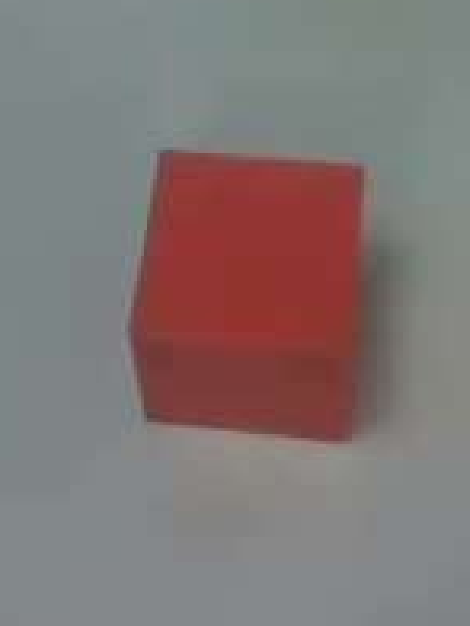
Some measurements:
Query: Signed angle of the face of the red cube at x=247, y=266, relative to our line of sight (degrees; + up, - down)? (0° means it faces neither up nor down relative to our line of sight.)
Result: 26
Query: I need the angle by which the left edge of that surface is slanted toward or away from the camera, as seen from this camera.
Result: 2° away
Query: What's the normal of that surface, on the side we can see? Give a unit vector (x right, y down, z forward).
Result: x=-0.03, y=-0.42, z=-0.90
